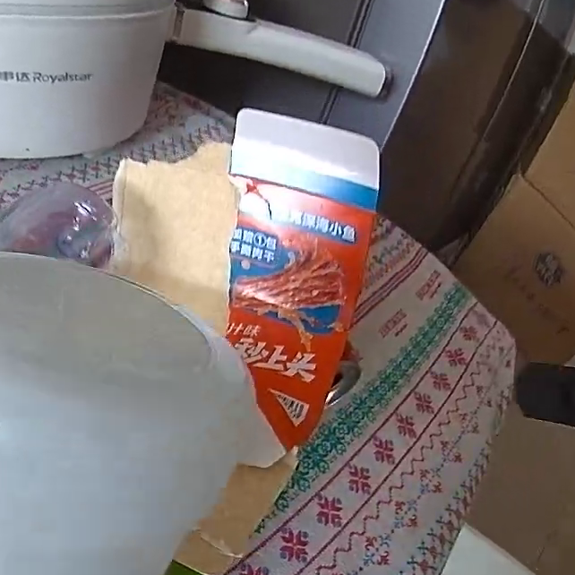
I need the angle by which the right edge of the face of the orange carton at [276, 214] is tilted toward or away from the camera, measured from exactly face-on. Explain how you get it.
Normal (right, down, forward): [-0.12, 0.28, -0.95]
Result: Toward the camera by 7 deg

